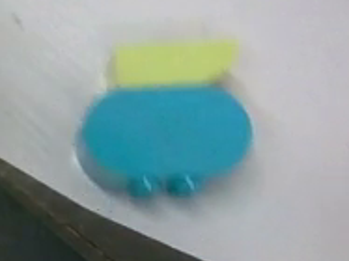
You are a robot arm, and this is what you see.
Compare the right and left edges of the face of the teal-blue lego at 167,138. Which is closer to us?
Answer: the left edge
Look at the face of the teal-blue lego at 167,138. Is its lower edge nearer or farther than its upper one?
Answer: nearer
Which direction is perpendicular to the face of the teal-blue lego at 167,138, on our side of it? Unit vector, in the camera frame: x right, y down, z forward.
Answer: [0.18, -0.23, -0.96]
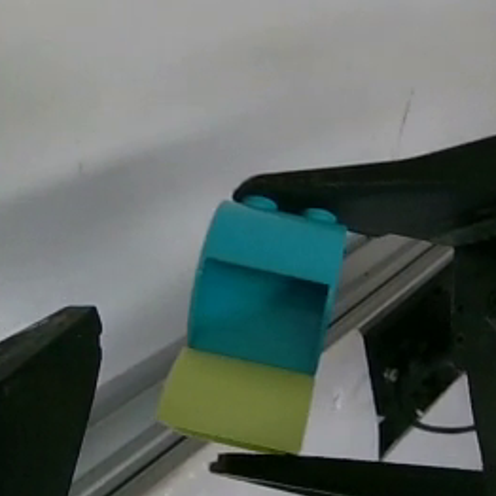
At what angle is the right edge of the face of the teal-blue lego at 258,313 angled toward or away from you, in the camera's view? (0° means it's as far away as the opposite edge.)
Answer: toward me by 5°
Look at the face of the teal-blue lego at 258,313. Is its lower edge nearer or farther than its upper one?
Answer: farther
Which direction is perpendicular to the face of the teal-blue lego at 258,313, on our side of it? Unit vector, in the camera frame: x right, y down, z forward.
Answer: [-0.10, 0.11, -0.99]
